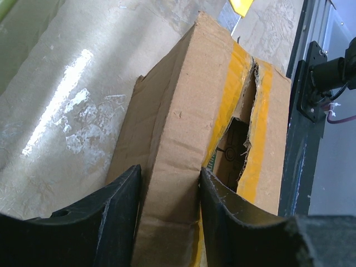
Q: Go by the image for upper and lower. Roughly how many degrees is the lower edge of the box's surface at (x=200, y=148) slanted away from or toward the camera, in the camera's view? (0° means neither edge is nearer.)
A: toward by 6°
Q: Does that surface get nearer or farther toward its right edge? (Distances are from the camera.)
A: farther
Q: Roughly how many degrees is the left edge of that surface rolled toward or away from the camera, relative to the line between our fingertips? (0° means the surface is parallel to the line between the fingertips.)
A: toward by 29°
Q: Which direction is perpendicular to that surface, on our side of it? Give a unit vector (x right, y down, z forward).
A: x=0.48, y=-0.14, z=-0.87
